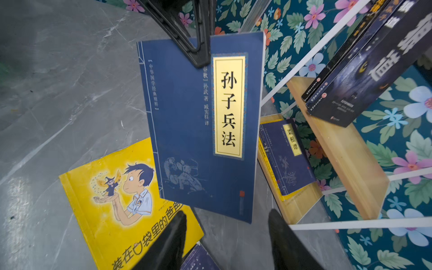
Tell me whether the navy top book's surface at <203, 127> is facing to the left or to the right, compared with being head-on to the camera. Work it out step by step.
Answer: Normal (right, down, forward): [-0.38, 0.31, -0.87]
Result: to the left
